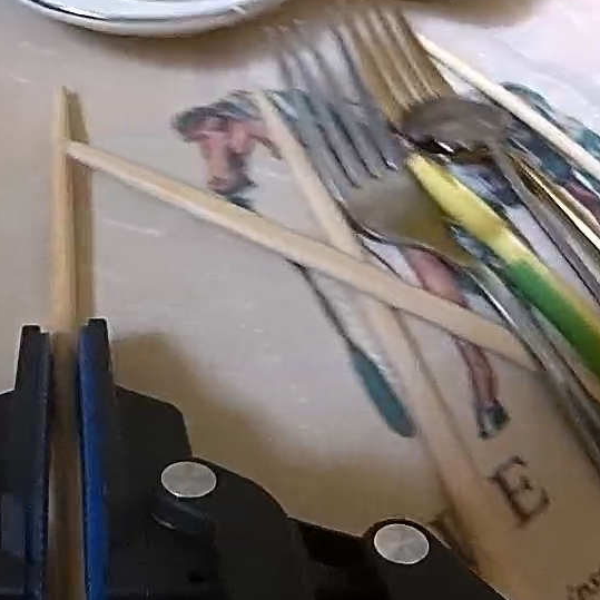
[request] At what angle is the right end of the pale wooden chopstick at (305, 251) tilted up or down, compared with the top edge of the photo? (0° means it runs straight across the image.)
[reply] 24° down.
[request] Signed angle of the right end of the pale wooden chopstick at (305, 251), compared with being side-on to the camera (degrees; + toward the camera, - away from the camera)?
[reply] 5
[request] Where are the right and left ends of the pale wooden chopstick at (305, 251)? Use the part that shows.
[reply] (537, 358) and (67, 145)
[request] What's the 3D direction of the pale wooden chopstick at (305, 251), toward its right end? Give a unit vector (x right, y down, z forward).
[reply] (0.90, 0.42, -0.05)
